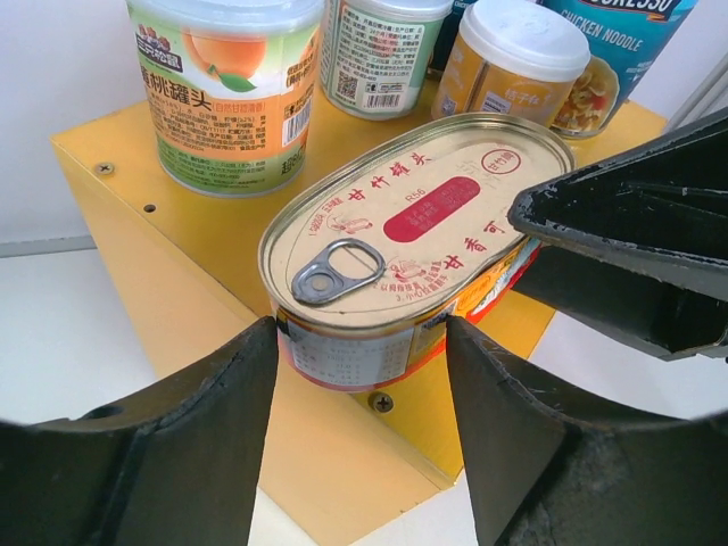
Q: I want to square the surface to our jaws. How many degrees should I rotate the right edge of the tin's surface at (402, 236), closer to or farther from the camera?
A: turn it 6 degrees closer to the camera
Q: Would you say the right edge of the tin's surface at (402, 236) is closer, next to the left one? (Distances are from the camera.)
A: no
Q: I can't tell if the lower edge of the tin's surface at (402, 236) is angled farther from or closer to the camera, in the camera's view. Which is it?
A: closer
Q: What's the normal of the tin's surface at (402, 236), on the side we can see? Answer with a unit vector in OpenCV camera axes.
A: [0.10, -0.62, -0.78]
